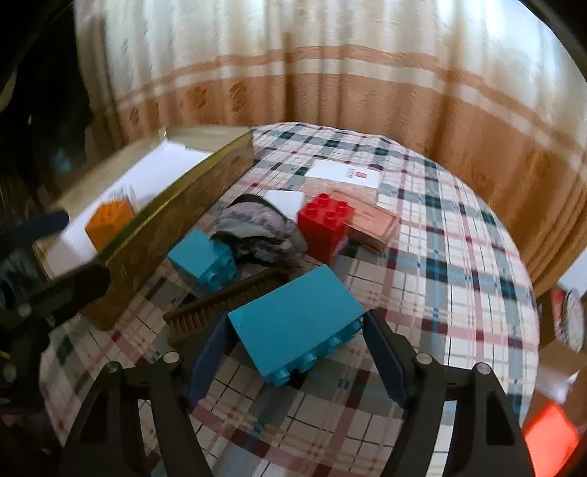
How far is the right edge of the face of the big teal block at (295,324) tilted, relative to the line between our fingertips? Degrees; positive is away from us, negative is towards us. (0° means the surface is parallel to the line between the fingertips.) 0
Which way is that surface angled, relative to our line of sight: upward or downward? up
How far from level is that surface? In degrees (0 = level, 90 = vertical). 4°
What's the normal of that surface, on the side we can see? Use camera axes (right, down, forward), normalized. [0.00, -0.70, -0.71]
